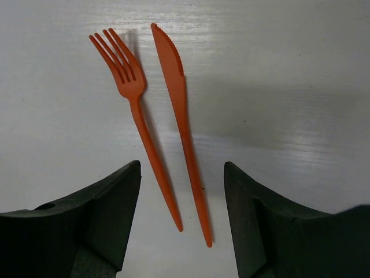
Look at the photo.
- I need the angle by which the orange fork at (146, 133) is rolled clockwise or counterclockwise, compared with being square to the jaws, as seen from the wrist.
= Counterclockwise by 17°
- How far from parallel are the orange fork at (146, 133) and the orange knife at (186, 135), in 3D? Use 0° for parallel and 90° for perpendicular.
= 4°
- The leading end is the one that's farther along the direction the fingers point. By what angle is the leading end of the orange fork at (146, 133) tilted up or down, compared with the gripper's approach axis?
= Up by 61°
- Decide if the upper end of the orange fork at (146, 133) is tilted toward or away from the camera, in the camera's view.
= Toward the camera
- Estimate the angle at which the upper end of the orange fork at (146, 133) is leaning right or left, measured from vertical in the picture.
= Left by 19°
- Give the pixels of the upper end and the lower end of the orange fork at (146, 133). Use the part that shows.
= (109, 28) and (180, 231)
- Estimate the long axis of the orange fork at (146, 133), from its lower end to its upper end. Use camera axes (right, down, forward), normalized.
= [-0.26, -0.90, -0.34]
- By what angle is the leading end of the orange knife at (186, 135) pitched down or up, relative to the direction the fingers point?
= Up by 61°
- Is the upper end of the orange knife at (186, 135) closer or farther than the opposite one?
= Closer
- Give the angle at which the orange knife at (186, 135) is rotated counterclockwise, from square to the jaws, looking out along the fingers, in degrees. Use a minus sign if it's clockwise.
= 12
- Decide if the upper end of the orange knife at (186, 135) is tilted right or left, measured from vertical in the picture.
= Left
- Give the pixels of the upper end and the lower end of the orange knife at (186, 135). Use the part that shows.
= (162, 21) and (210, 247)
